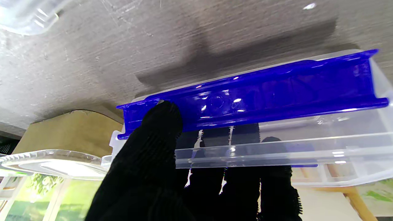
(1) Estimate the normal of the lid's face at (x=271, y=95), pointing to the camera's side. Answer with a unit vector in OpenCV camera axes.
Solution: (-0.36, 0.08, -0.93)
